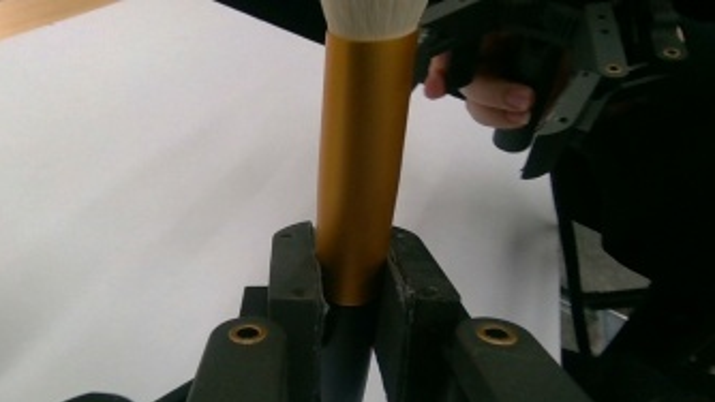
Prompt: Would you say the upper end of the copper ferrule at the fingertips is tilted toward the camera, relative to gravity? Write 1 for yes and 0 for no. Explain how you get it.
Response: Ends: upper x=375, y=31; lower x=345, y=304
Axis, lower to upper (right, down, forward): x=0.10, y=-0.94, z=-0.33
Up: x=0.31, y=-0.75, z=-0.59
Result: 0

